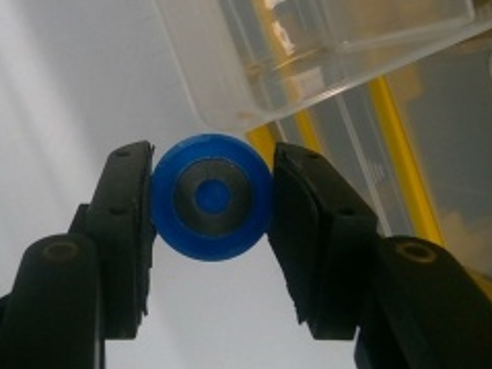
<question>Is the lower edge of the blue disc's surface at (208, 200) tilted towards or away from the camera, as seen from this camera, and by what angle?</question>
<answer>Away from the camera by 8°</answer>
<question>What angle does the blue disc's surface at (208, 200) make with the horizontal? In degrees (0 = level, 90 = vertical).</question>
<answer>11°</answer>
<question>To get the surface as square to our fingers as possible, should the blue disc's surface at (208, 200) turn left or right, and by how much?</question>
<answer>0°</answer>
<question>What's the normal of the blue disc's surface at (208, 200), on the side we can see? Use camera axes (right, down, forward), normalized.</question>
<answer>[0.16, 0.10, -0.98]</answer>
